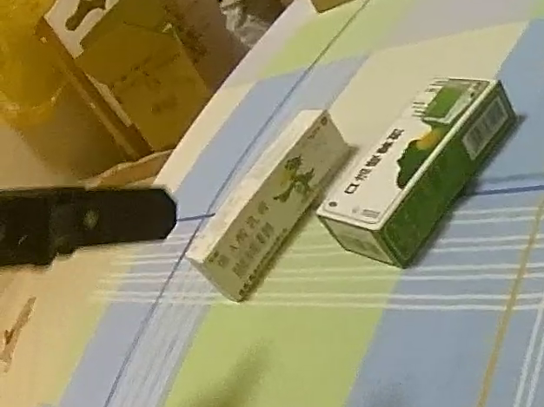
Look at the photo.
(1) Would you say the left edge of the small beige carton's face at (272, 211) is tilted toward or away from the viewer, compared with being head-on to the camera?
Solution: Toward.
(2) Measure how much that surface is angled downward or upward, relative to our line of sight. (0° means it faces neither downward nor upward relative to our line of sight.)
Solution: Down by 8 degrees.
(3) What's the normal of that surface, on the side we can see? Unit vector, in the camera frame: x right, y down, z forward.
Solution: (0.53, 0.10, -0.84)
